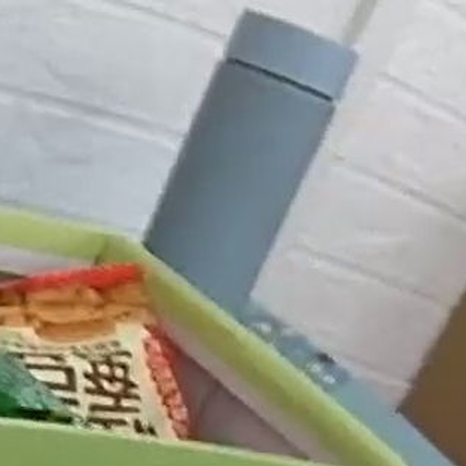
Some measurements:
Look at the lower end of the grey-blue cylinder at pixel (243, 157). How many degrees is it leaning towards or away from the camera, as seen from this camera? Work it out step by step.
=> Ends: lower (184, 290); upper (303, 28)
Axis, upper to lower (right, down, forward): x=-0.39, y=0.91, z=0.15
Result: 5° away
